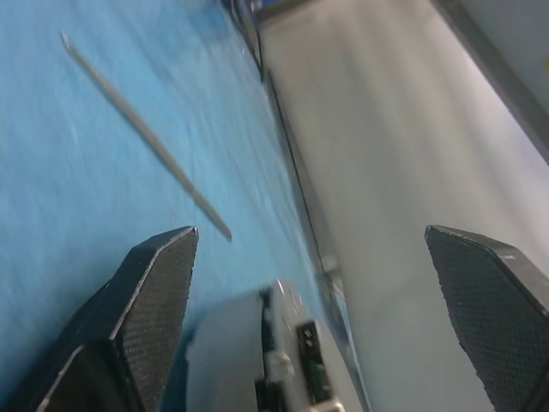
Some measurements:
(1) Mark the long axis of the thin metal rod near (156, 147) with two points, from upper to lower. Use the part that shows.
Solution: (61, 32) and (232, 239)
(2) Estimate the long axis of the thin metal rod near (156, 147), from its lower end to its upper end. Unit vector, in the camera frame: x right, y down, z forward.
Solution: (-0.32, -0.57, -0.76)
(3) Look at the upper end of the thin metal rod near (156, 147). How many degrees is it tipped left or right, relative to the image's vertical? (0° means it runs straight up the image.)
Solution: left by 40 degrees
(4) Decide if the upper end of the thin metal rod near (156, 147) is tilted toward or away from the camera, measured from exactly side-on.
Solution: toward the camera
